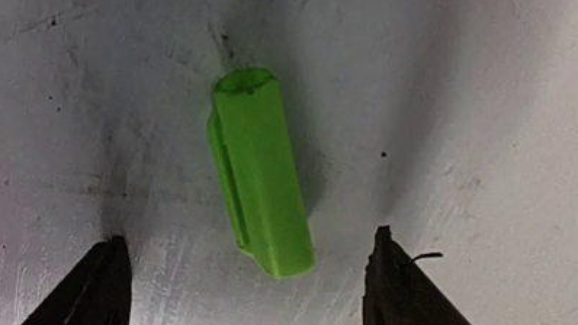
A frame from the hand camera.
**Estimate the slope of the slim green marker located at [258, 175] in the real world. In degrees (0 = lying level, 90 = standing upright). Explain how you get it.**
Ends: lower [288, 277]; upper [230, 72]
Axis, upper to lower (right, down, forward): (0.22, 0.87, 0.45)
Up: (0.19, 0.51, -0.84)
Result: 7°.

